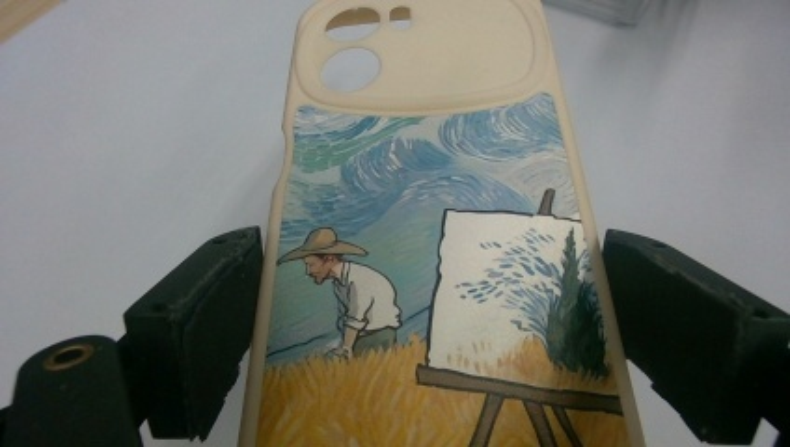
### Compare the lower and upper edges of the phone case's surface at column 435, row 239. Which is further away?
upper

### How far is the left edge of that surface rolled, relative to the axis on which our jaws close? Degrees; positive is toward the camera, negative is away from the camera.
-1

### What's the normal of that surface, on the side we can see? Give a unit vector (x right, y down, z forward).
x=-0.02, y=-0.43, z=-0.90

